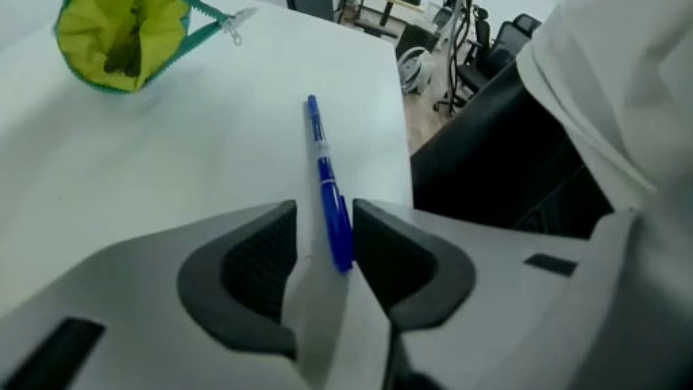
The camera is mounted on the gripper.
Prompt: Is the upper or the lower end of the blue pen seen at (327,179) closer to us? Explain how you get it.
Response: Ends: lower (348,272); upper (310,95)
Axis, upper to lower (right, down, forward): x=0.24, y=0.90, z=-0.38
Result: The lower end

